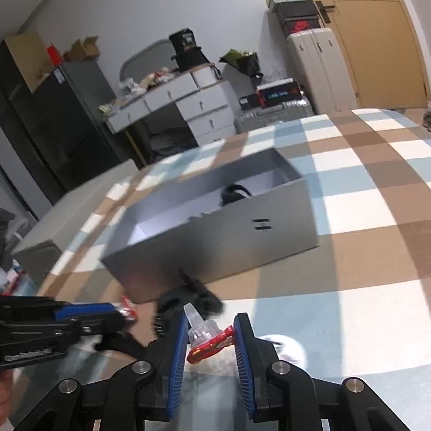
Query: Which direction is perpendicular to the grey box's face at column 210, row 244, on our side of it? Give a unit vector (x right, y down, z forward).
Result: [0.02, 0.48, -0.88]
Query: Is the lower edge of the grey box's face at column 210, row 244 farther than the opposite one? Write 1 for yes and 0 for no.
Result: 1
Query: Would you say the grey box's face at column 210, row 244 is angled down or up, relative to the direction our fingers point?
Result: Down.
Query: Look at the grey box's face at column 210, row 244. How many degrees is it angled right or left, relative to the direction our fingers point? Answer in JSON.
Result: {"direction": "none", "degrees": 0}
